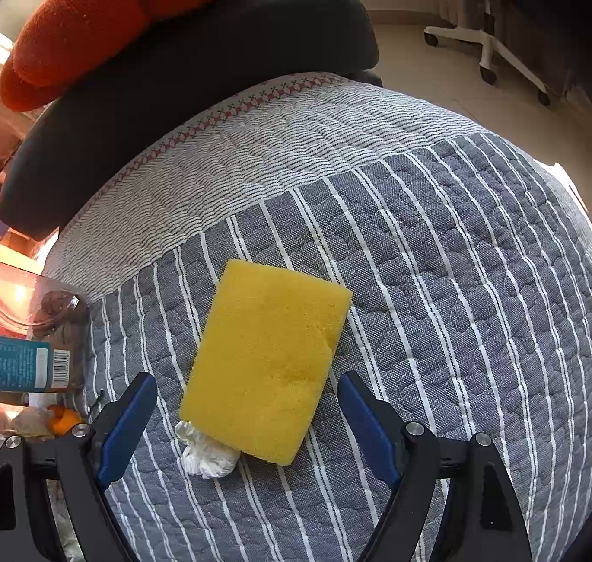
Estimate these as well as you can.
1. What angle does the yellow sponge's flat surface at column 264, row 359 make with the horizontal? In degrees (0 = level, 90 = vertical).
8 degrees
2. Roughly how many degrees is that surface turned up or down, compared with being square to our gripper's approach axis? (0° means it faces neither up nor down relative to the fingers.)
25 degrees up
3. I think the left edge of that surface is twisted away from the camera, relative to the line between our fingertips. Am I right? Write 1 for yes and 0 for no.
1
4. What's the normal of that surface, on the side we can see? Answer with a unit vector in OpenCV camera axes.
(-0.06, -0.25, -0.97)
